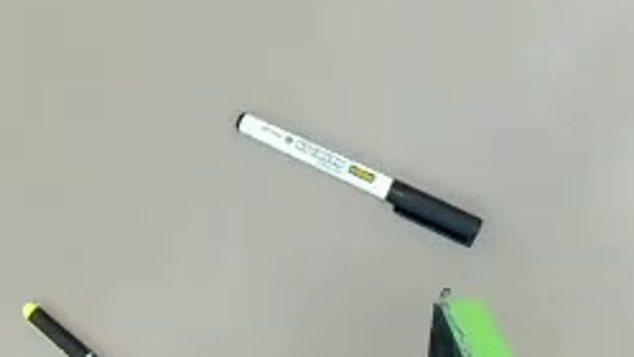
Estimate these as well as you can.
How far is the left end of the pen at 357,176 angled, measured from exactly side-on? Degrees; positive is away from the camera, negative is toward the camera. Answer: 9
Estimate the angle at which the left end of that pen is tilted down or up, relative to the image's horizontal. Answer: 25° up
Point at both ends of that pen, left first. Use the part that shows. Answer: 237,119 and 477,233
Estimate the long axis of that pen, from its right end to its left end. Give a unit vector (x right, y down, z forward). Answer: x=-0.88, y=-0.43, z=0.20
